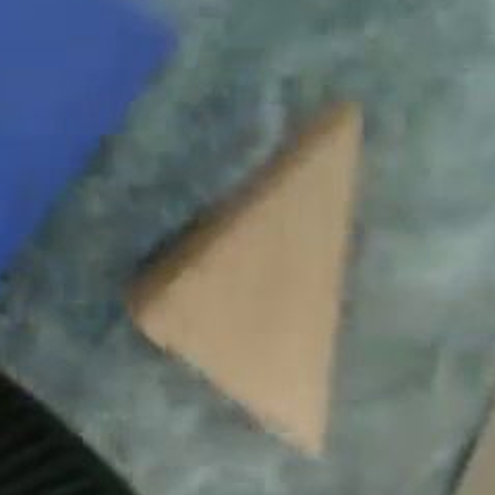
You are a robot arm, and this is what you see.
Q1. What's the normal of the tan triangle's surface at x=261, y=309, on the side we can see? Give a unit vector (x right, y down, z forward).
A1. (0.38, 0.38, -0.84)

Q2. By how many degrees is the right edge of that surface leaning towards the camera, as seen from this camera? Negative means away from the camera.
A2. -26

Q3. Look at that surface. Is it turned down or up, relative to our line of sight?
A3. down

